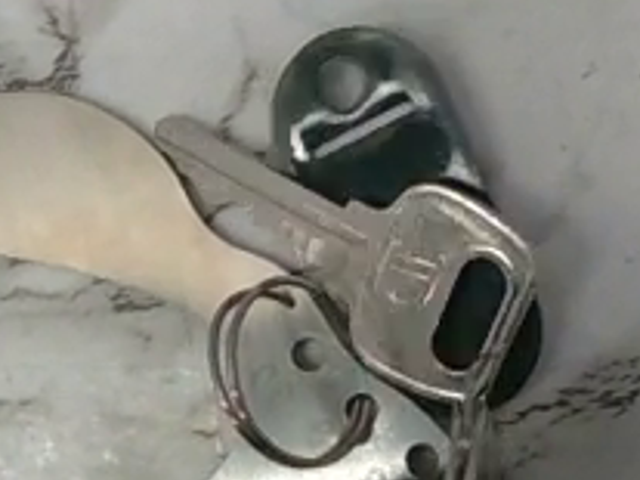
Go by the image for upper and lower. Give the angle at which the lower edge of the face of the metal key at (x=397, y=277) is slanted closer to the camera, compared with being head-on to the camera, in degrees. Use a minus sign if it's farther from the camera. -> -2
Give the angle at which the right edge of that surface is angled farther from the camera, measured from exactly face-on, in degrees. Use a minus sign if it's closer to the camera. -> -16
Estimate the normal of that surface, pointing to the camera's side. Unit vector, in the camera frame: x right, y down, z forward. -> x=-0.33, y=0.00, z=-0.94
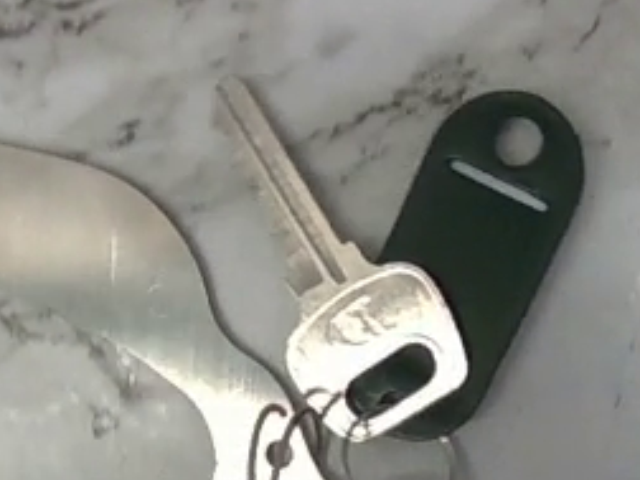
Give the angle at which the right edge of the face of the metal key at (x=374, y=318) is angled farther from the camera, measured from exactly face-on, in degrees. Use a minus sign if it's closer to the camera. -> -11
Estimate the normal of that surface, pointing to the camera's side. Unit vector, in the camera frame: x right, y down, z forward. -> x=-0.23, y=0.05, z=-0.97
